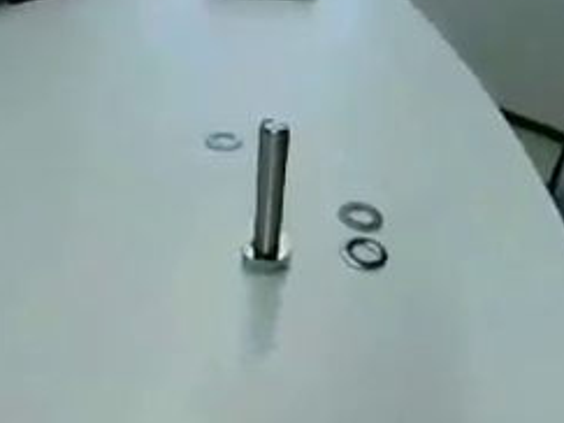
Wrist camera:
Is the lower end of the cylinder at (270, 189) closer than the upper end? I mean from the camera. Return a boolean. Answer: False
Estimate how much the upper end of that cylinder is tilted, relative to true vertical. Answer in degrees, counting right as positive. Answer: 0
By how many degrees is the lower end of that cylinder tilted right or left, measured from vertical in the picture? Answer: Left by 4 degrees.
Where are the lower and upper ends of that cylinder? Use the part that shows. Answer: (265, 259) and (275, 120)
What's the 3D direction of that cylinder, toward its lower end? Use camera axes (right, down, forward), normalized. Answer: (-0.09, 0.80, 0.60)
